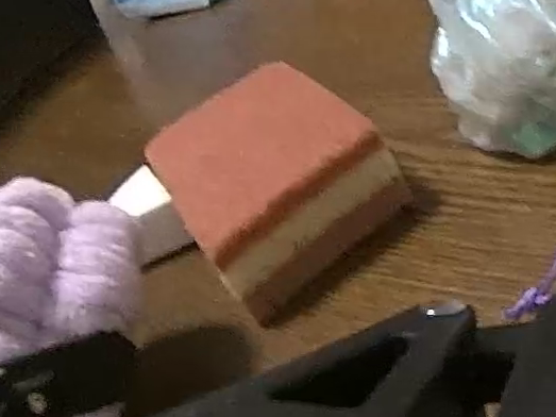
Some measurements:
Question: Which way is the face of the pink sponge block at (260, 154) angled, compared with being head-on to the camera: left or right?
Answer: Left

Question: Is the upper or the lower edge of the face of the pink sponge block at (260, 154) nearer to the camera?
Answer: The lower edge

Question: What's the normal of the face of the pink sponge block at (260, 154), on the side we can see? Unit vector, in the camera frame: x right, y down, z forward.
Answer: (-0.46, -0.74, -0.50)

